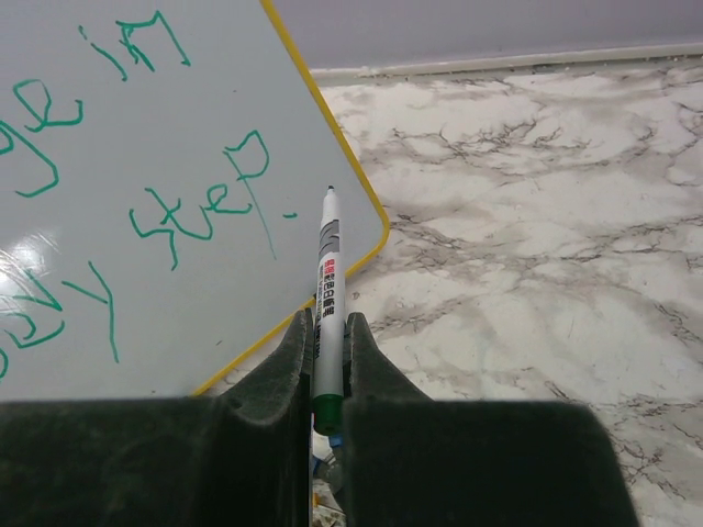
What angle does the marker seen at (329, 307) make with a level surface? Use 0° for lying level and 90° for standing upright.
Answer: 24 degrees
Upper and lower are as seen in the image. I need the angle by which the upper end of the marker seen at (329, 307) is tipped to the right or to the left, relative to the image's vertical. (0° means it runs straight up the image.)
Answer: 0 degrees
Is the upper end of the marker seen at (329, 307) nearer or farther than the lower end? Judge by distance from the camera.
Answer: farther
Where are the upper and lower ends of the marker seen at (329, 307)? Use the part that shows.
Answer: (329, 186) and (328, 435)
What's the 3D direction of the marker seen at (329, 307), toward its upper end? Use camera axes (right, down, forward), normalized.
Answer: (-0.04, -0.54, 0.84)
